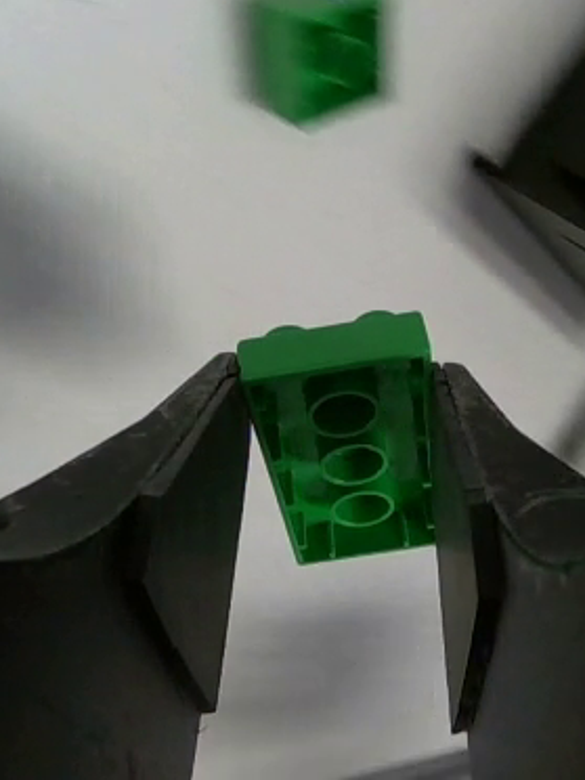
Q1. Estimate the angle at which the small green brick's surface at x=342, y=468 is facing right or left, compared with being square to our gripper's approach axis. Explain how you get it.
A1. Normal (right, down, forward): [0.10, 0.71, -0.69]
Fingers: [0.06, -0.85, 0.53]
Result: right by 10 degrees

